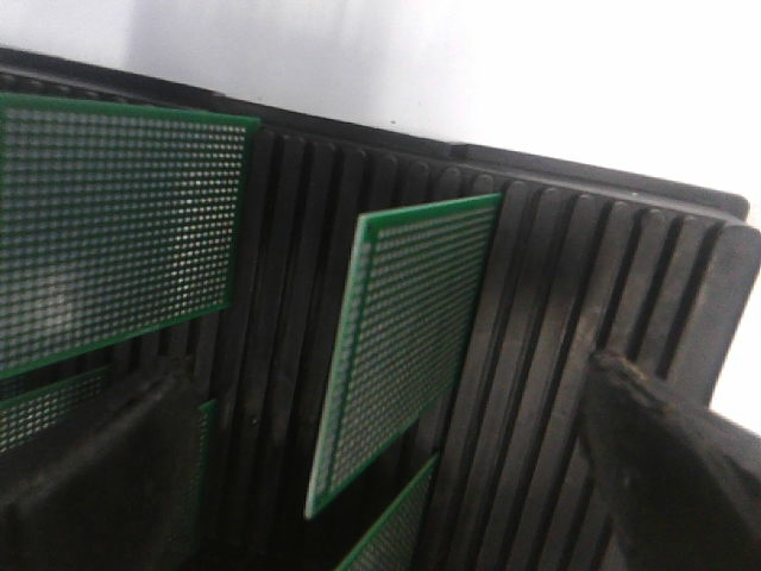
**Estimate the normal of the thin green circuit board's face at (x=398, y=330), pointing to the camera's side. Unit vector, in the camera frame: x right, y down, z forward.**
[0.87, 0.29, -0.41]

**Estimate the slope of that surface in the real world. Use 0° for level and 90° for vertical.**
71 deg.

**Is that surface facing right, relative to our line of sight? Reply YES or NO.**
YES

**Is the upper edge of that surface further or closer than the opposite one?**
Closer.

